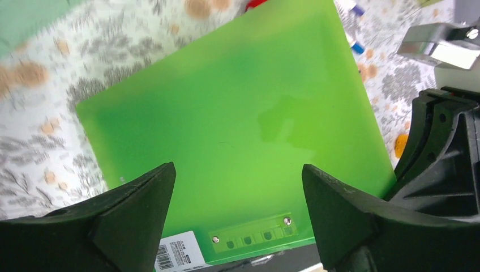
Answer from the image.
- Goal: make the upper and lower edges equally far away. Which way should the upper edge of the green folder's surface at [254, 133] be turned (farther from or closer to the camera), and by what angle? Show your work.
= Normal (right, down, forward): (-0.16, 0.12, -0.98)
Result: Turn it farther from the camera by 7 deg
